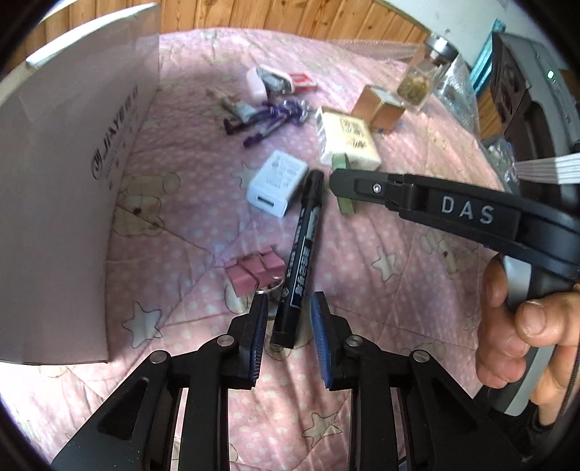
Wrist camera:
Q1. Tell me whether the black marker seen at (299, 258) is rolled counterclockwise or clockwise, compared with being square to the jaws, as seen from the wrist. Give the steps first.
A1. Ends: upper (317, 169); lower (280, 347)
Axis, lower to upper (right, down, forward): [0.20, -0.84, 0.50]
Fingers: [-0.02, -0.24, 0.97]
Result: clockwise

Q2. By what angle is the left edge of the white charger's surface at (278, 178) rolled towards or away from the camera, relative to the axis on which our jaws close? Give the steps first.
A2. Normal (right, down, forward): [0.21, -0.42, -0.88]
Line between the fingertips: [1.00, 0.01, 0.03]
Result: 11 degrees towards the camera

